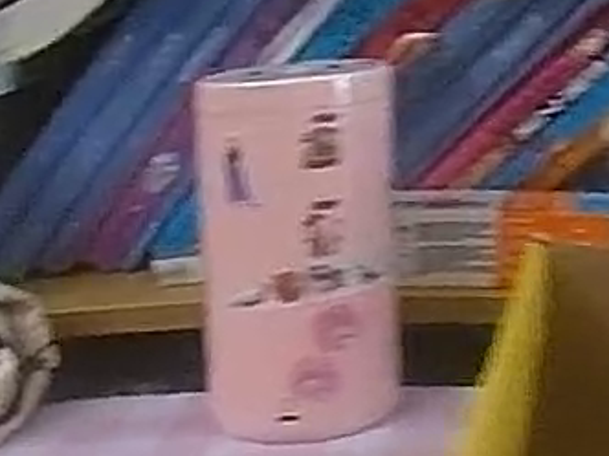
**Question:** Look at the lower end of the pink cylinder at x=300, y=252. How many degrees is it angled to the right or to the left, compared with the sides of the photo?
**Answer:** 3° to the right.

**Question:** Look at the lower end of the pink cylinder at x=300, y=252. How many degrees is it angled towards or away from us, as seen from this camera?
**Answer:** 13° away from us.

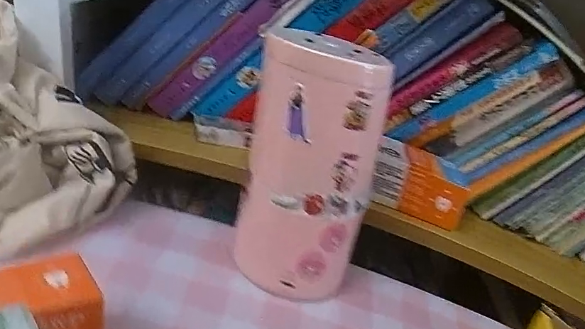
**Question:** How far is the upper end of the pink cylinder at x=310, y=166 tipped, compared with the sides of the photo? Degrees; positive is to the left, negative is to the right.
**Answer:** -12

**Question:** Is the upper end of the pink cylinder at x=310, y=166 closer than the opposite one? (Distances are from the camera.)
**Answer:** Yes.

